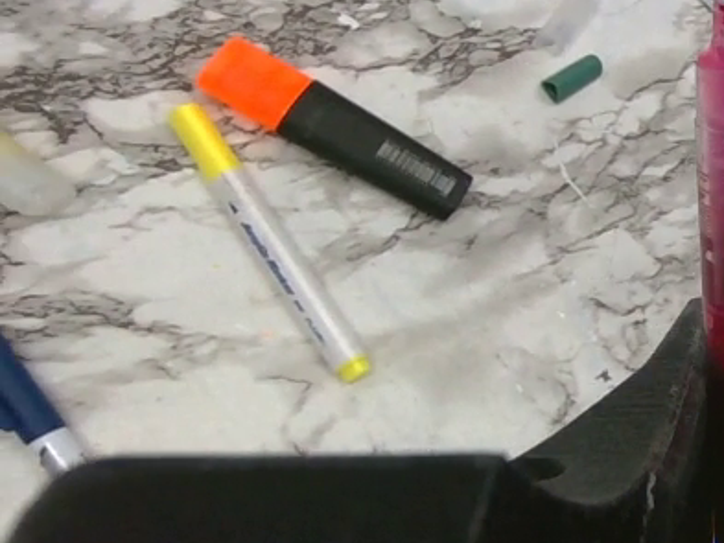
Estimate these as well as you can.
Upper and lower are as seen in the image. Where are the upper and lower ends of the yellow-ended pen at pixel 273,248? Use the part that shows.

179,107 and 360,377

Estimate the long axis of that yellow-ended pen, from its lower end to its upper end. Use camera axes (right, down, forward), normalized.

x=-0.51, y=-0.84, z=0.17

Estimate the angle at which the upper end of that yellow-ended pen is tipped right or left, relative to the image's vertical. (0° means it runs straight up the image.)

left by 34°

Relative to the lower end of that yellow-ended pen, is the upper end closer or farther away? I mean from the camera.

farther away

